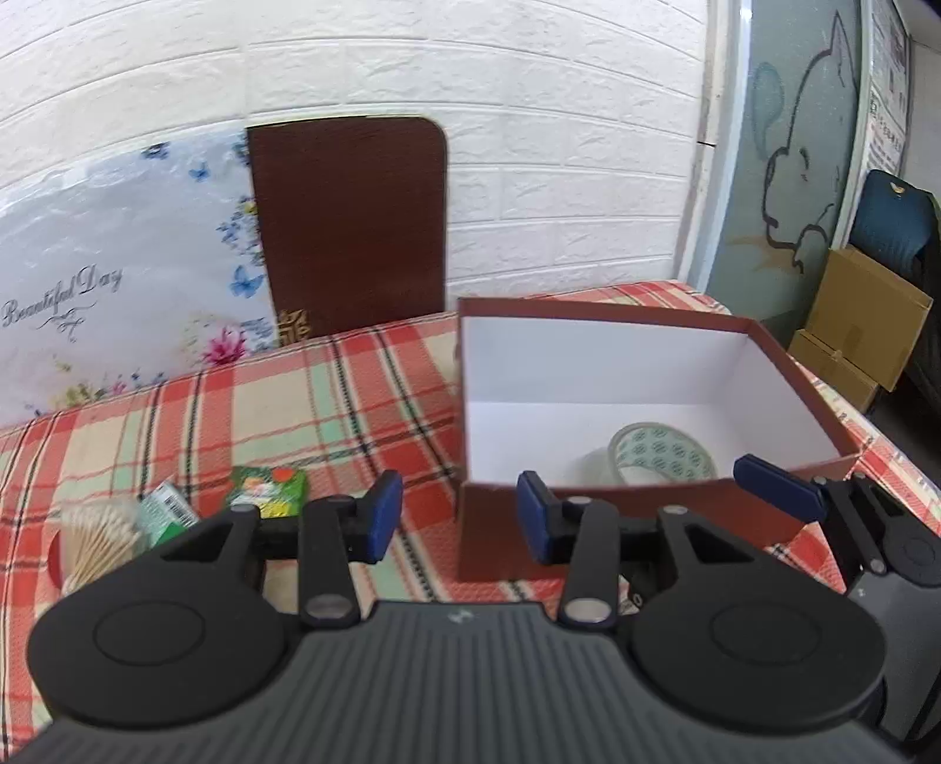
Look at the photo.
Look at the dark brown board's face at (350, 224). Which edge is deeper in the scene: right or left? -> the right edge
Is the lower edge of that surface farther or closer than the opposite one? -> farther
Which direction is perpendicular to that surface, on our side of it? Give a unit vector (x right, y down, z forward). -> x=0.46, y=0.51, z=-0.73
